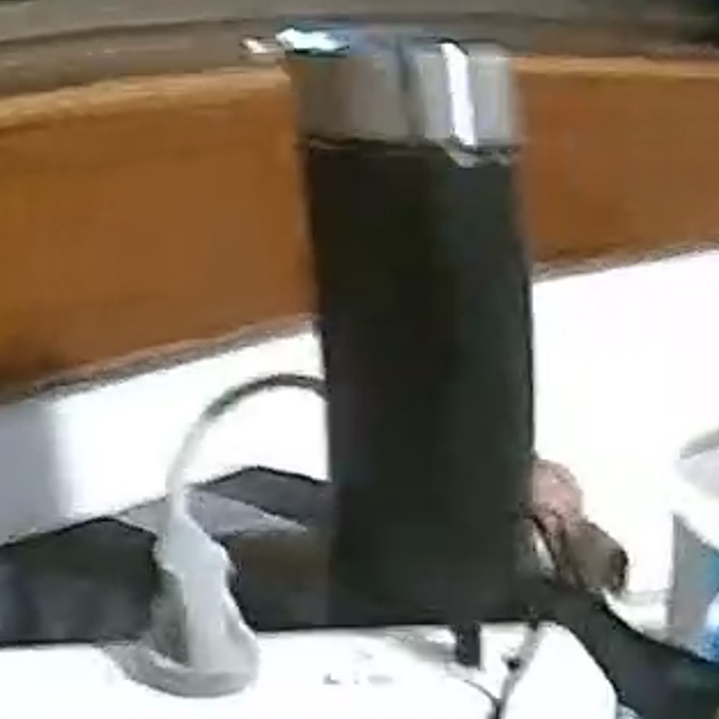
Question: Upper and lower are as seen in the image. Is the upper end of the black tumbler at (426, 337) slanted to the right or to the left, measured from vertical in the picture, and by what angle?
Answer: left by 3°

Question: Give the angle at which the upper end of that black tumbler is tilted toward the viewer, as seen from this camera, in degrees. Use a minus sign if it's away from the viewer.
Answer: 12

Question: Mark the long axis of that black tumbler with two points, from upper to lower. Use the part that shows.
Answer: (395, 38) and (426, 638)

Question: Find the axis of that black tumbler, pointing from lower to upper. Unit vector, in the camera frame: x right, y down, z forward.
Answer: (0.00, -0.98, -0.22)

